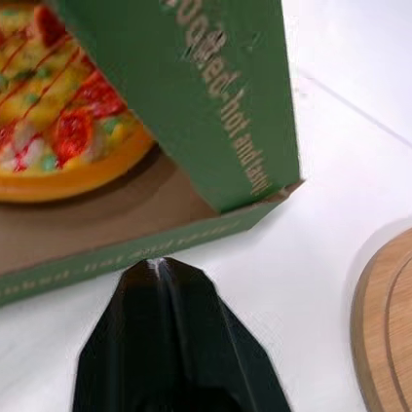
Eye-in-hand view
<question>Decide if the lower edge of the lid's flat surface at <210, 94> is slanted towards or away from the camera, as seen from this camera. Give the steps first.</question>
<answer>Normal (right, down, forward): x=0.49, y=0.75, z=-0.44
Result: away</answer>
